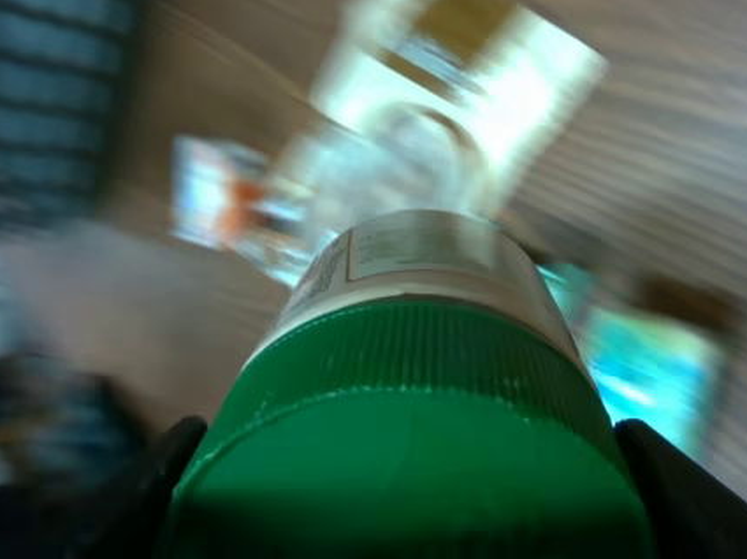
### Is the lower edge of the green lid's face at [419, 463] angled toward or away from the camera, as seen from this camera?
away

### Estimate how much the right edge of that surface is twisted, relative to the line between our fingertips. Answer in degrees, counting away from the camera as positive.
0

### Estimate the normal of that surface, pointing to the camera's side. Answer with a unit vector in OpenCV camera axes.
[-0.09, 0.34, -0.94]

